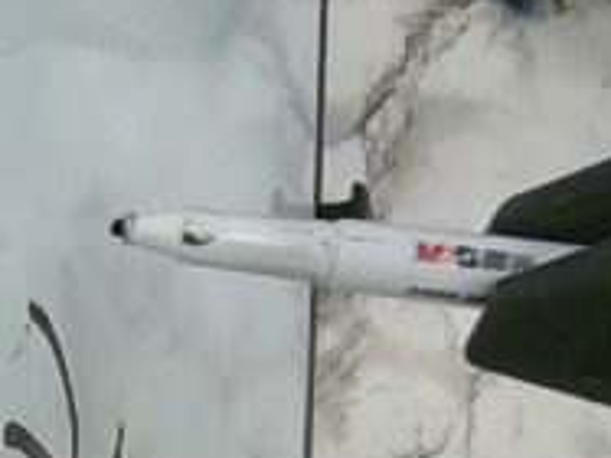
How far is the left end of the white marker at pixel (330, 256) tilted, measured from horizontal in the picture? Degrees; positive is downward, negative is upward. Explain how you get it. Ends: left (111, 235); right (571, 279)
Result: -6
